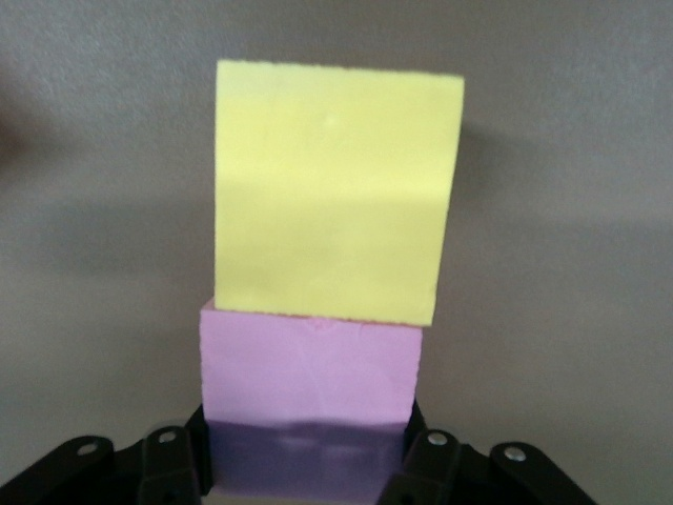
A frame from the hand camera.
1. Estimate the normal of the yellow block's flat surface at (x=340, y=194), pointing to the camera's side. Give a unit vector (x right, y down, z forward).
(-0.02, 0.22, -0.98)
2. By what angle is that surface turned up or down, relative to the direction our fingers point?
8 degrees down
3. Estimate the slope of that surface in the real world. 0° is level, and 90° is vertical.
2 degrees
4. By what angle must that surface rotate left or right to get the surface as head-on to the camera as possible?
turn it 1 degree right
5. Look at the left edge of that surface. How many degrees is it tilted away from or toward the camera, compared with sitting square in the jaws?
1 degree away from the camera
